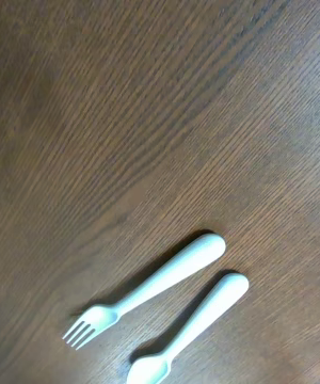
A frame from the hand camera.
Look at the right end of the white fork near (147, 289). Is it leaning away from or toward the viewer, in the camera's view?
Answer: toward the viewer
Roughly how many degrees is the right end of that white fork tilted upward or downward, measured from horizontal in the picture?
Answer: upward by 33°
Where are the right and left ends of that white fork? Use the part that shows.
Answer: (223, 239) and (65, 341)
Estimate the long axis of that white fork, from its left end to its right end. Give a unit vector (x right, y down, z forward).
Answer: x=0.74, y=-0.58, z=-0.35
